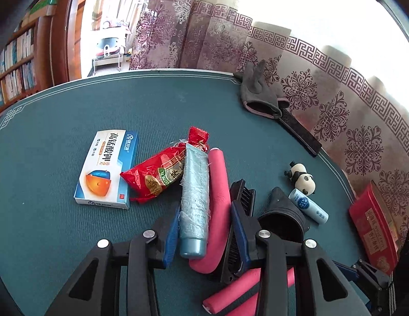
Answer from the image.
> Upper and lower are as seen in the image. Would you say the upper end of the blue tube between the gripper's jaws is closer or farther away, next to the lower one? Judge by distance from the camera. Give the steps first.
Ends: upper column 196, row 143; lower column 194, row 258
Axis, lower to upper (right, down, forward): (-0.01, -0.70, 0.72)
Result: Farther away
